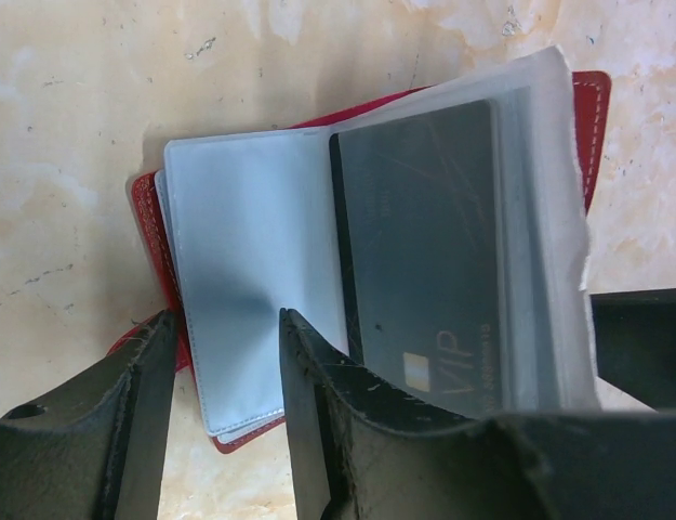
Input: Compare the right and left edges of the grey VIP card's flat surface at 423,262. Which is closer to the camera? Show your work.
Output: Normal (right, down, forward): x=-0.76, y=0.19, z=-0.62
Result: The right edge.
